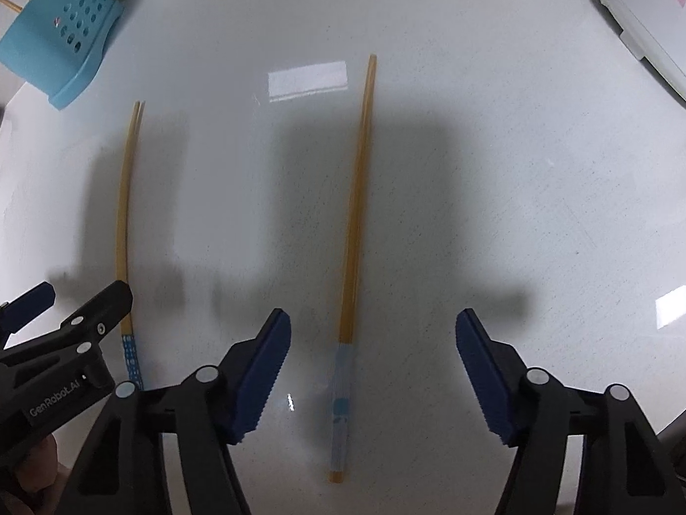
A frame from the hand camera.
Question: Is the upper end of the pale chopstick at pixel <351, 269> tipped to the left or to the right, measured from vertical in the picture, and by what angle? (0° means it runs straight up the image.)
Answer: Right by 5°

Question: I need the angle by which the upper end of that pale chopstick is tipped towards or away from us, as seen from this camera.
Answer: Away by 7°

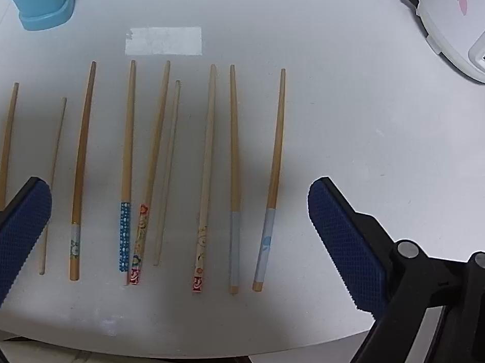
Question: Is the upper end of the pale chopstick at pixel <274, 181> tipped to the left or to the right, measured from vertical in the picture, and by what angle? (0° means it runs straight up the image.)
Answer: Right by 7°

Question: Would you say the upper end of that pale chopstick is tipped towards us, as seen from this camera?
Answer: No

